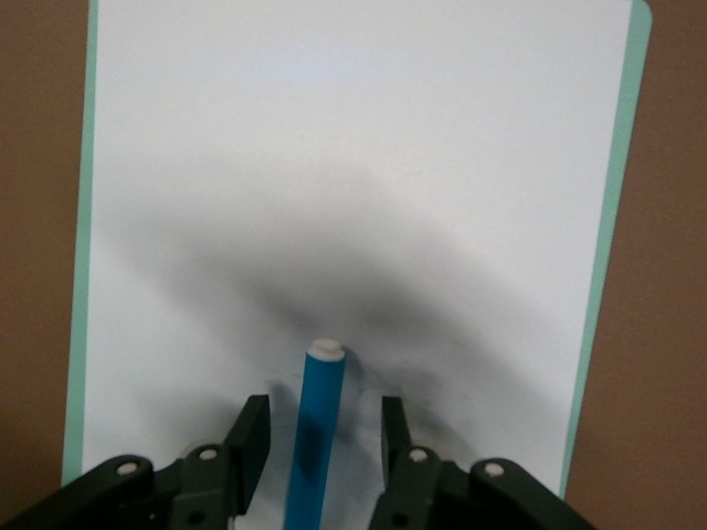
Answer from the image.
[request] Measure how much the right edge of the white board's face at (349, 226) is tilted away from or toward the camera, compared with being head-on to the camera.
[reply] 3 degrees toward the camera.
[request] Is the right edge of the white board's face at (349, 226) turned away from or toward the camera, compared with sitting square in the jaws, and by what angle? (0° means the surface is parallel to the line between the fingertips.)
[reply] 2 degrees toward the camera.
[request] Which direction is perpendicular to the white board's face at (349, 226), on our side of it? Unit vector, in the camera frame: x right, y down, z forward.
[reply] x=-0.04, y=0.08, z=-1.00
